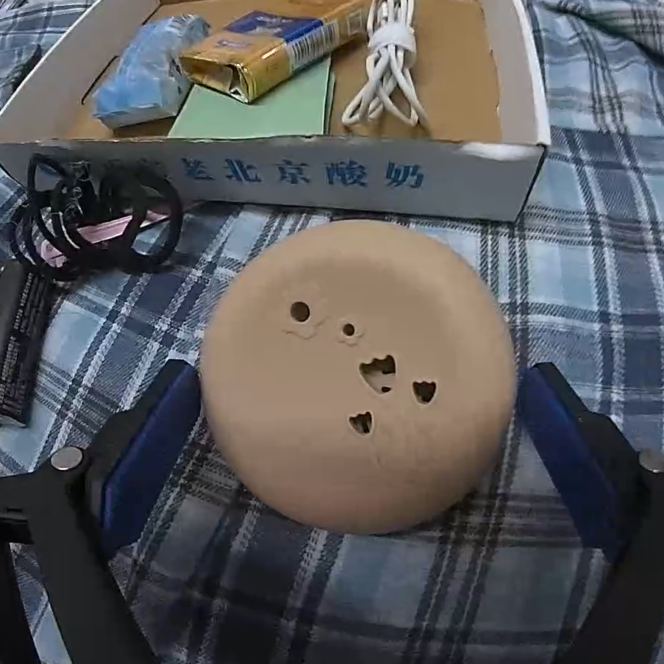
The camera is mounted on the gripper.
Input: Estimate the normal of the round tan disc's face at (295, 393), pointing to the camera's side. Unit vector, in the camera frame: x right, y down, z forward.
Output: (-0.24, -0.11, -0.96)
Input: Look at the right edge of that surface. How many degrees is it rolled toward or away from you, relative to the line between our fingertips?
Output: 11 deg toward
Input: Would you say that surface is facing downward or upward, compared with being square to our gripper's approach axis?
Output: up
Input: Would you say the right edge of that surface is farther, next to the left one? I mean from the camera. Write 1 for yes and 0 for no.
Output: 0
